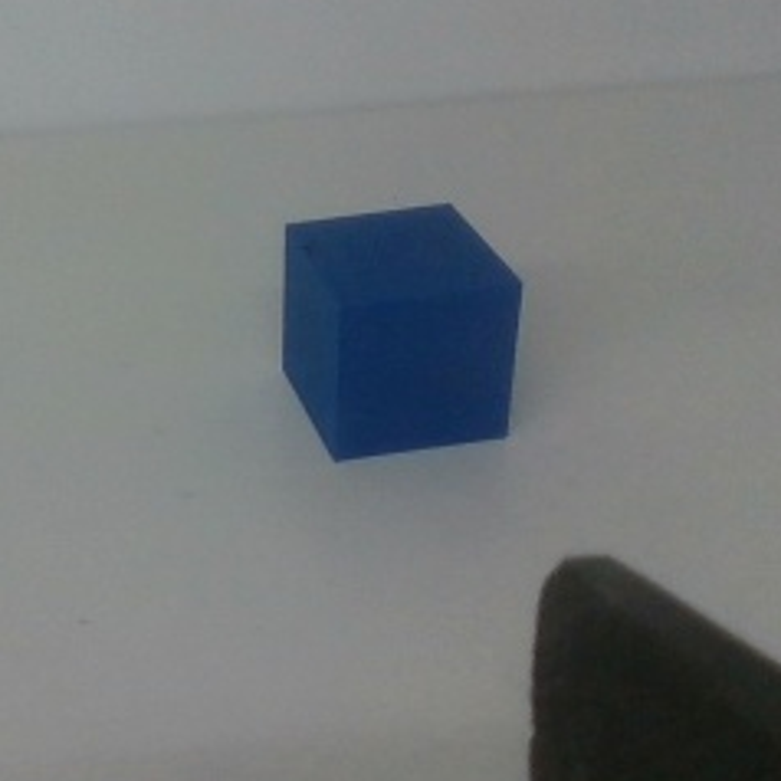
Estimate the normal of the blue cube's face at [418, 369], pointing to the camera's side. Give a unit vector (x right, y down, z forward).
(0.31, 0.57, -0.76)

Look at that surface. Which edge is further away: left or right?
Right.

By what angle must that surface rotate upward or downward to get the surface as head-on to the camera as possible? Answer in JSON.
{"turn": "up", "degrees": 36}

